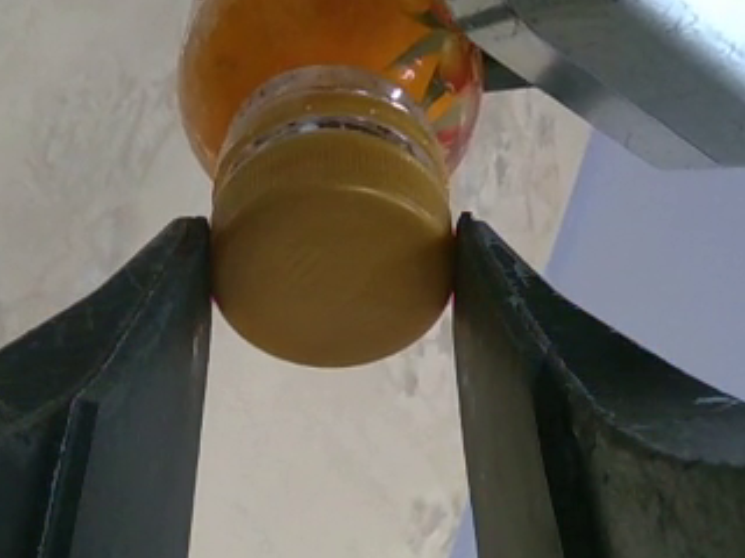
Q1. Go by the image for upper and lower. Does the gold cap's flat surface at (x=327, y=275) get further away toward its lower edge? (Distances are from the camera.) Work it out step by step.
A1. Normal (right, down, forward): [0.05, 0.55, -0.83]
Result: yes

